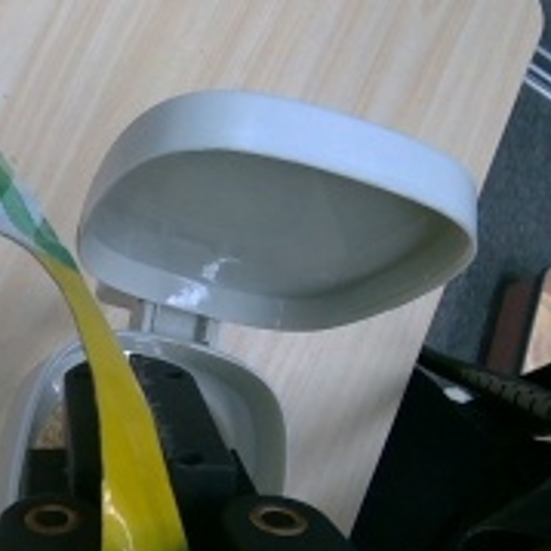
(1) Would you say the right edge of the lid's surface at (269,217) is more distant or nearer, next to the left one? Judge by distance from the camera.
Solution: Nearer
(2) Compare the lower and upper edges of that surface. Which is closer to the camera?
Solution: Upper
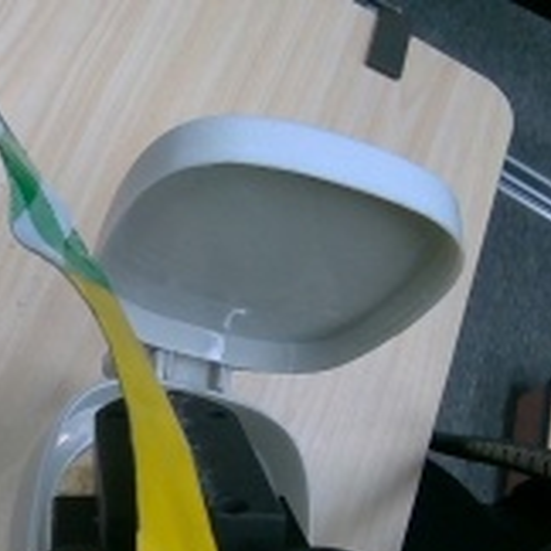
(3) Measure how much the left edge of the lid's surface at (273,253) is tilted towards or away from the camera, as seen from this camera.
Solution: 4 deg away
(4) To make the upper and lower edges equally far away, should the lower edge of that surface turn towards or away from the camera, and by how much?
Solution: Turn it 56 deg towards the camera
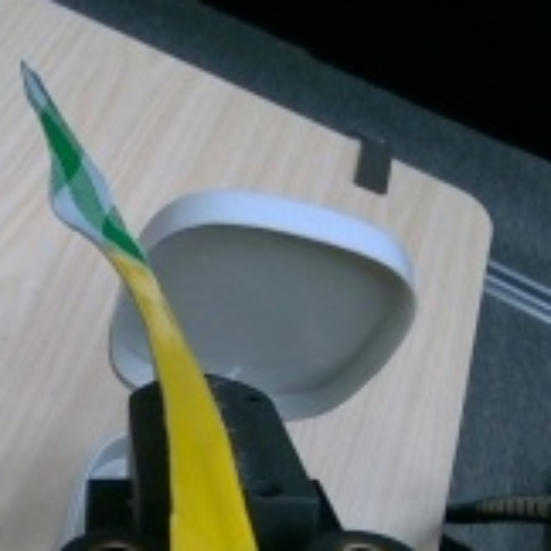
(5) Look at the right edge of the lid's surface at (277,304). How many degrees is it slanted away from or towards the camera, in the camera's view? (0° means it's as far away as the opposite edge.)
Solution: 1 deg towards
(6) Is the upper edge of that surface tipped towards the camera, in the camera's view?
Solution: Yes
